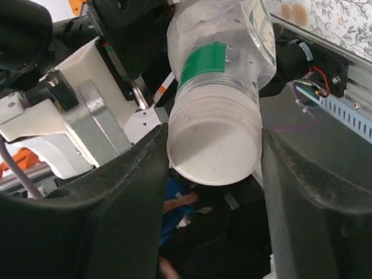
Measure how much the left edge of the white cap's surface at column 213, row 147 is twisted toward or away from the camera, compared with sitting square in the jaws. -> away by 2°
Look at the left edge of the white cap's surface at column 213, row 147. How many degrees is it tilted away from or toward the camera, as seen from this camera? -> away by 4°
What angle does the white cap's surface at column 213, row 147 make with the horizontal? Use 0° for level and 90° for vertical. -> 63°
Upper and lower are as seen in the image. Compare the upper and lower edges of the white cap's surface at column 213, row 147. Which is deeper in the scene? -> lower
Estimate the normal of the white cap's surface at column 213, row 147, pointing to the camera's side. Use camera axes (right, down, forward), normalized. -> x=-0.12, y=0.62, z=-0.78
